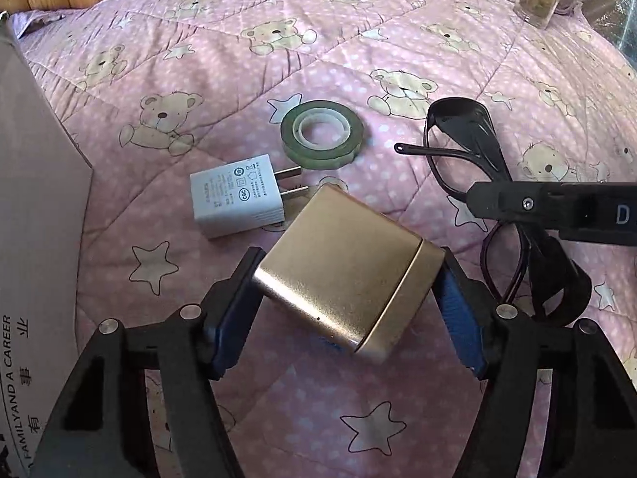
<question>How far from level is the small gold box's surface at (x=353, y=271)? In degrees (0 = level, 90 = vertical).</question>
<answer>5 degrees.</answer>
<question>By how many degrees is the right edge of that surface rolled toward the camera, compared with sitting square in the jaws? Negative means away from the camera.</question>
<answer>-4</answer>
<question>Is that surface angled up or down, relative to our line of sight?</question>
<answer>Up.</answer>
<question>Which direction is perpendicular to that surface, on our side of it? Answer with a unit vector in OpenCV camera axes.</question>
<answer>[-0.01, -0.31, -0.95]</answer>
